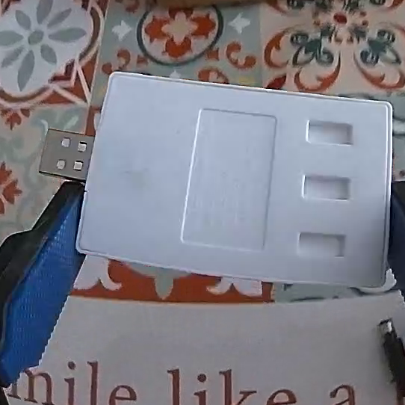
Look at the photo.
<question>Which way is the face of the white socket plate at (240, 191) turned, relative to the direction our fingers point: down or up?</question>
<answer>up</answer>
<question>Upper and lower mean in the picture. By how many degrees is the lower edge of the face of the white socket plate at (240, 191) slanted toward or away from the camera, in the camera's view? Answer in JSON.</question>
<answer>{"direction": "toward", "degrees": 7}</answer>
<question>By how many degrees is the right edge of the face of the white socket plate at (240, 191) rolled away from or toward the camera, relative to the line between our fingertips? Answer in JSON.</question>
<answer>{"direction": "none", "degrees": 0}</answer>
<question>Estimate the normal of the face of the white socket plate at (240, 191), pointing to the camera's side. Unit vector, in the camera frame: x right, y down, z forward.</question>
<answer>[-0.05, -0.10, -0.99]</answer>
